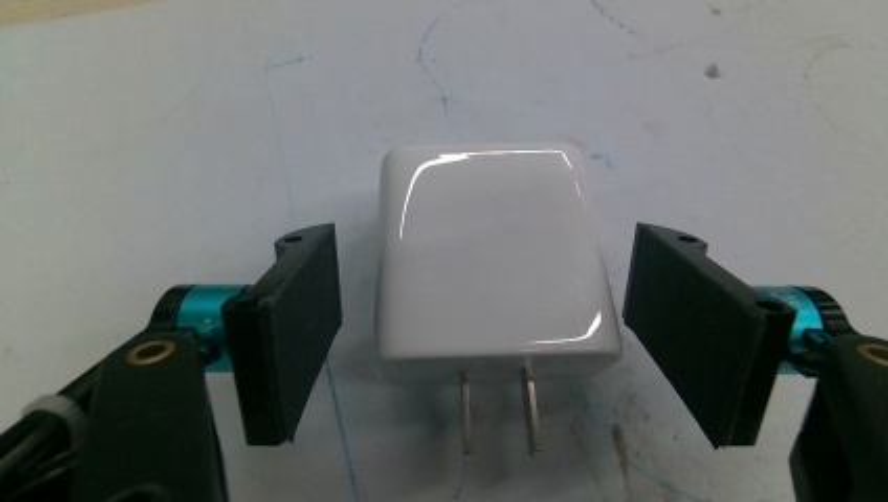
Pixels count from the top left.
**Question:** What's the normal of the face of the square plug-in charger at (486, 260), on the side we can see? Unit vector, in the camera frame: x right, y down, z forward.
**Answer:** (-0.01, -0.44, -0.90)

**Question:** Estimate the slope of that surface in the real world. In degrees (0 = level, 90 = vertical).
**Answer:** 1°

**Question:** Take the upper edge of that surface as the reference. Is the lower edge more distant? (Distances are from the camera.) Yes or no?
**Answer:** no

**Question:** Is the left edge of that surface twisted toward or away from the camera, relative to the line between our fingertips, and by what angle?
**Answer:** 0°

